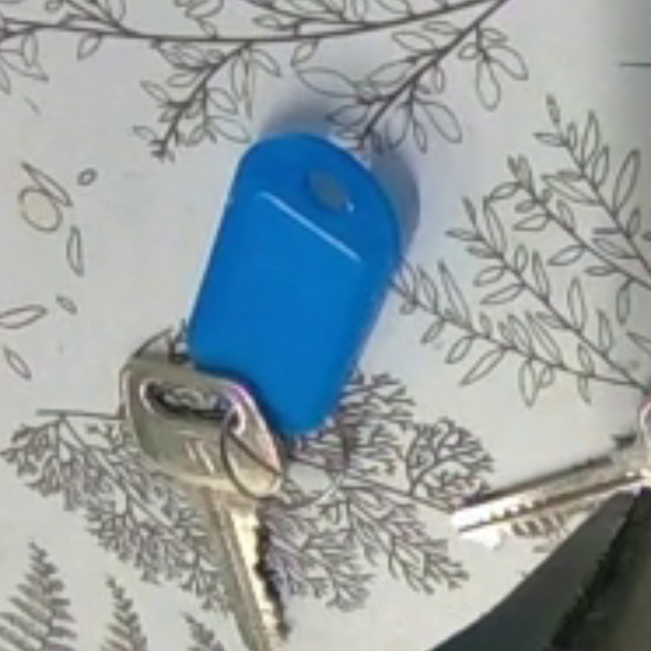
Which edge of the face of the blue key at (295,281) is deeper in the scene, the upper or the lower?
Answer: lower
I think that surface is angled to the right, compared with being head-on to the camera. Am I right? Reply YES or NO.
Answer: NO
